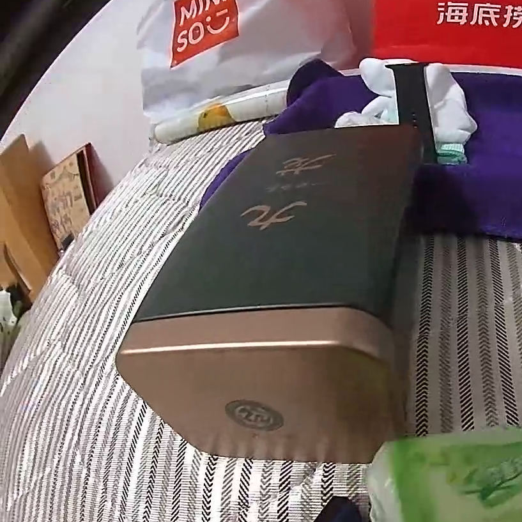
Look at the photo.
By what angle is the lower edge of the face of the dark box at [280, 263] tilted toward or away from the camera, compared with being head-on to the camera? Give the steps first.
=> Normal (right, down, forward): x=-0.31, y=-0.75, z=-0.58
Result: toward by 51°
